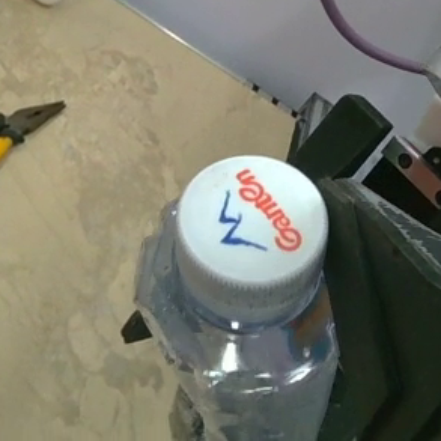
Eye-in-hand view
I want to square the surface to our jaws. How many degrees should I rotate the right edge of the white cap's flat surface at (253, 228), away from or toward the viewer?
turn it 1° toward the viewer

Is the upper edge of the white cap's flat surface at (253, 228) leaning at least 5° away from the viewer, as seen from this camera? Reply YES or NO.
YES

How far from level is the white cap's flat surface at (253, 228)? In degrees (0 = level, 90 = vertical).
30°

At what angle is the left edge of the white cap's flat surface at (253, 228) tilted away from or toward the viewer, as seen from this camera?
7° toward the viewer

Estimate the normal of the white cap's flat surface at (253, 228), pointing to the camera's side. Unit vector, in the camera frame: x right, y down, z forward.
(0.06, -0.40, -0.92)

